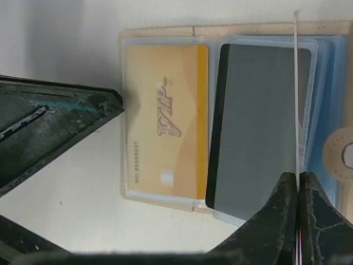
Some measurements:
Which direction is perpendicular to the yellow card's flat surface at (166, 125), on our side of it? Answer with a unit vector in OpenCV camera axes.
[-0.64, 0.09, -0.76]

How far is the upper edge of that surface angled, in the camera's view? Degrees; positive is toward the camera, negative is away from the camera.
6

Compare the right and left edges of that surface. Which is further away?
The left edge.

